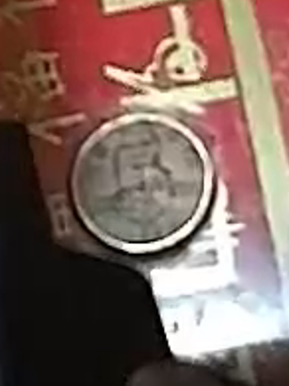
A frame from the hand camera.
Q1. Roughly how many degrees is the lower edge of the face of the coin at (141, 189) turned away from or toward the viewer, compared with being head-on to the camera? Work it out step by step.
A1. Normal (right, down, forward): [-0.08, -0.17, -0.98]
Result: toward by 10°

